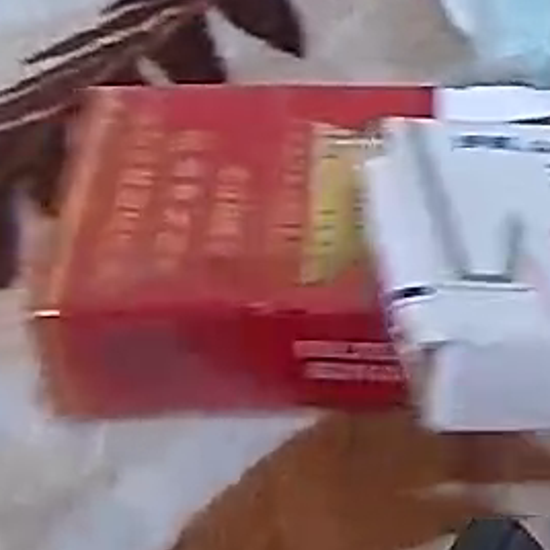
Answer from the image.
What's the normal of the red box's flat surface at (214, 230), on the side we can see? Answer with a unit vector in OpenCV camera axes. (-0.08, -0.70, -0.71)
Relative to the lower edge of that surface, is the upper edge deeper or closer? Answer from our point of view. Deeper.
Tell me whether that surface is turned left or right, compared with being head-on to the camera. Left.
